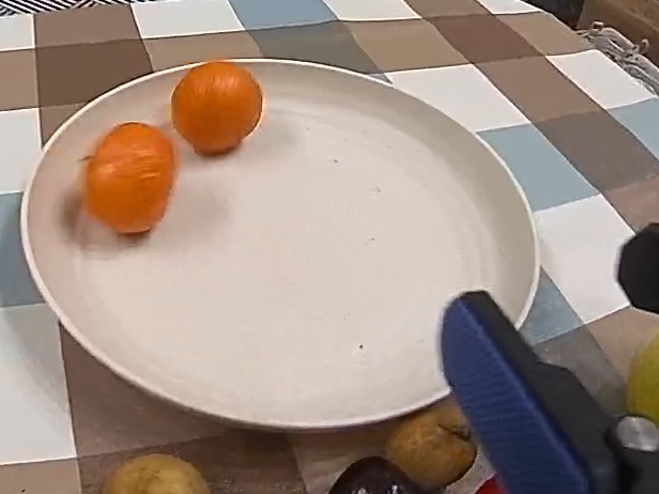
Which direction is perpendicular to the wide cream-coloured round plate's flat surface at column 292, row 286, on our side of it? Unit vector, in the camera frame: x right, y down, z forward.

[0.17, -0.69, -0.71]

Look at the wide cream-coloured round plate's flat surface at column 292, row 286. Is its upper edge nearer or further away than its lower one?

further away

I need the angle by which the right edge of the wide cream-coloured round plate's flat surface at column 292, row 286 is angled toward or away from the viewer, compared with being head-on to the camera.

10 degrees away

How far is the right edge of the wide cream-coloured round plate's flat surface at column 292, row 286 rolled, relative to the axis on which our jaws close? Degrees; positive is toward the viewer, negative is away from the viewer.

-1

